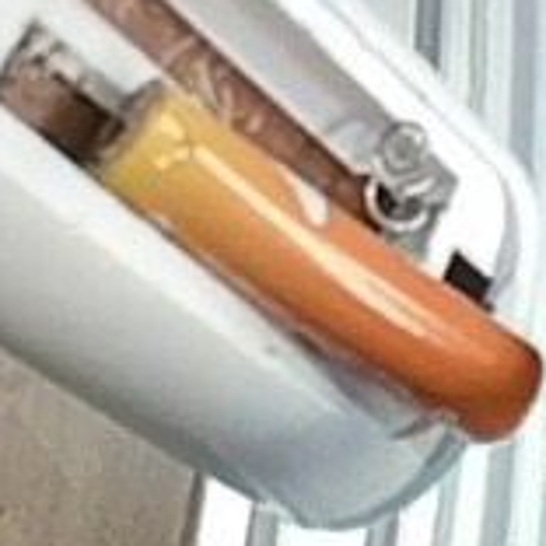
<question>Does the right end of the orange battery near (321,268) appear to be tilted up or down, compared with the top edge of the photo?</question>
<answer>Down</answer>
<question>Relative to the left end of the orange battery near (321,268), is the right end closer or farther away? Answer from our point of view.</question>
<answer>Farther away</answer>
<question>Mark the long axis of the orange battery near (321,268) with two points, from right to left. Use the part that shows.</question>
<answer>(526,410) and (121,119)</answer>
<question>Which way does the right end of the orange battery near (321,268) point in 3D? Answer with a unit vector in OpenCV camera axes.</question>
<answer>x=0.74, y=0.55, z=0.38</answer>
